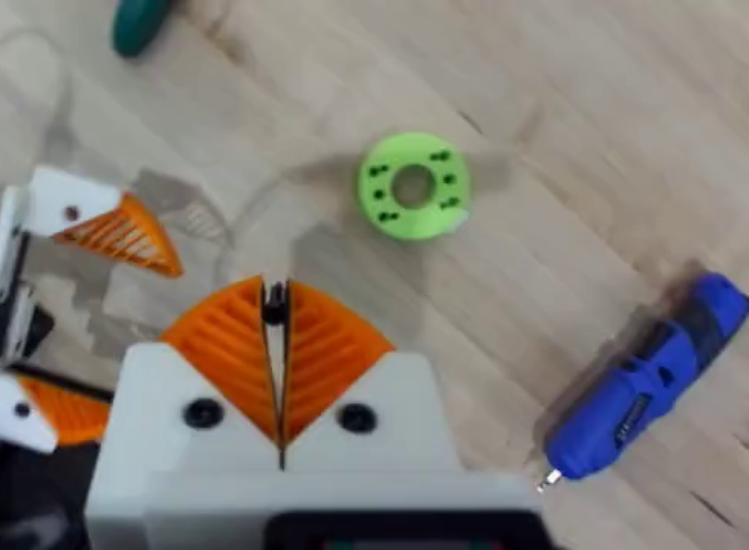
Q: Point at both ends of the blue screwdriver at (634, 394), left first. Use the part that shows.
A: (536, 489) and (743, 287)
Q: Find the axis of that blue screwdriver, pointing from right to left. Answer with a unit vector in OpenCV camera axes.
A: (-0.66, 0.75, 0.02)
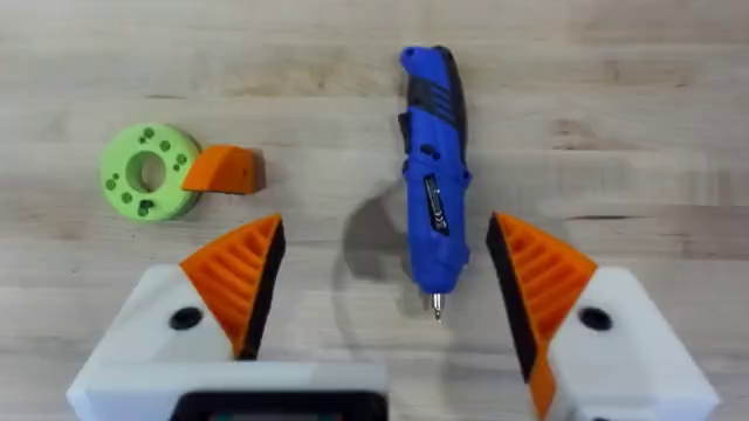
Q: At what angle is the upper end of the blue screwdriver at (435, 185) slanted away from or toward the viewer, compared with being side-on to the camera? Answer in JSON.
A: {"direction": "away", "degrees": 6}
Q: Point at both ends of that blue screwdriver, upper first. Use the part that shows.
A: (434, 45) and (437, 320)
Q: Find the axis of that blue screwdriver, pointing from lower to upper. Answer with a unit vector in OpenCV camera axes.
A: (0.00, -1.00, 0.04)
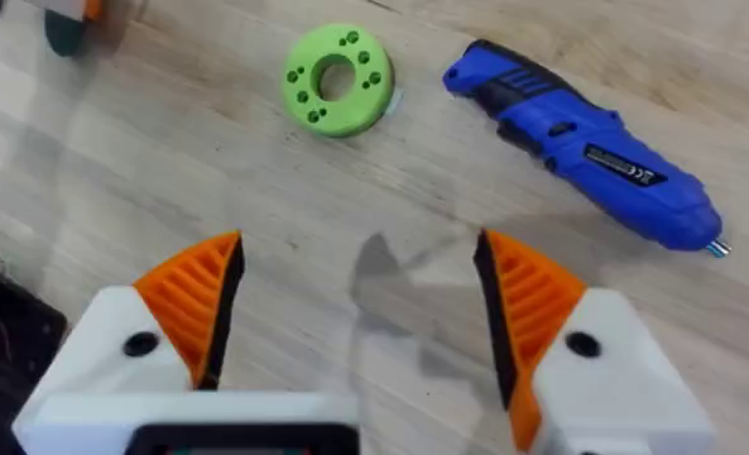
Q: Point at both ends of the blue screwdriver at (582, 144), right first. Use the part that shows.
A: (726, 254) and (460, 51)
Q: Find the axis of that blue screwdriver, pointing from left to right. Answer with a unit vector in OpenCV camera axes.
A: (0.72, 0.67, -0.19)
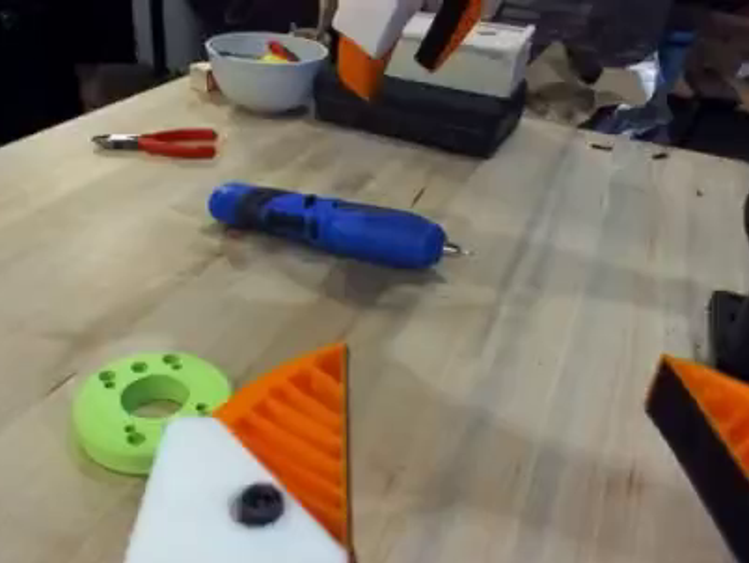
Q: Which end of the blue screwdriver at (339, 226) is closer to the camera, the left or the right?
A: right
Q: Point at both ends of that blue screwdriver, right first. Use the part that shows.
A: (466, 255) and (210, 198)
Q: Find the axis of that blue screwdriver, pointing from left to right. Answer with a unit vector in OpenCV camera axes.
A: (0.94, 0.23, -0.24)
